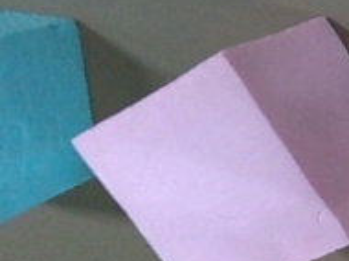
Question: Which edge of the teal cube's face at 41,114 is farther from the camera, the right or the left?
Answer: The right edge.

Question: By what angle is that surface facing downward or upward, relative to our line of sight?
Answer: 2 degrees upward.

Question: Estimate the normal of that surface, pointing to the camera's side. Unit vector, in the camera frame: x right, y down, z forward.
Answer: (0.86, -0.01, -0.52)

